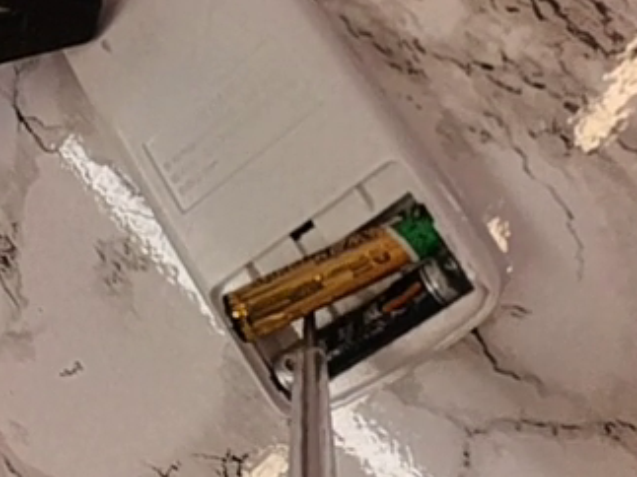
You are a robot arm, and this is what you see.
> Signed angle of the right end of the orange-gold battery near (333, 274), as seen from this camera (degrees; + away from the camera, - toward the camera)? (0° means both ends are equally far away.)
-7
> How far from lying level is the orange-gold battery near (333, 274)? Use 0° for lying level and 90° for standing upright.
12°
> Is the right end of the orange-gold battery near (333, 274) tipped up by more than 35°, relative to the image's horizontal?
no
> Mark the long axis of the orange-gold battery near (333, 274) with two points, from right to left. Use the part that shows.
(434, 225) and (231, 321)
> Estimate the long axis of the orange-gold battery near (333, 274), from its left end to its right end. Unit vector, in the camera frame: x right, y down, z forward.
(0.89, -0.43, -0.11)
